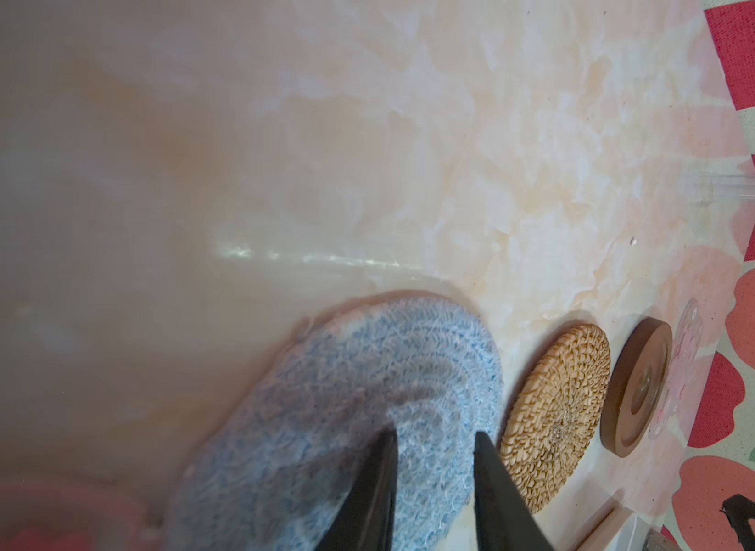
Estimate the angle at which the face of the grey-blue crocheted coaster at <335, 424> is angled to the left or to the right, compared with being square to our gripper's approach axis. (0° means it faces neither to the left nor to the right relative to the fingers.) 38° right.
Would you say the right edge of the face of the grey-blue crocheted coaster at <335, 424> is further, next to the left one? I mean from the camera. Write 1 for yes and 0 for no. 1
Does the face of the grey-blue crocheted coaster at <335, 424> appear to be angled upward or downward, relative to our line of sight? Down.
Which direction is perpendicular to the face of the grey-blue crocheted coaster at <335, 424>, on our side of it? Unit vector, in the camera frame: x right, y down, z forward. x=0.44, y=0.18, z=-0.88
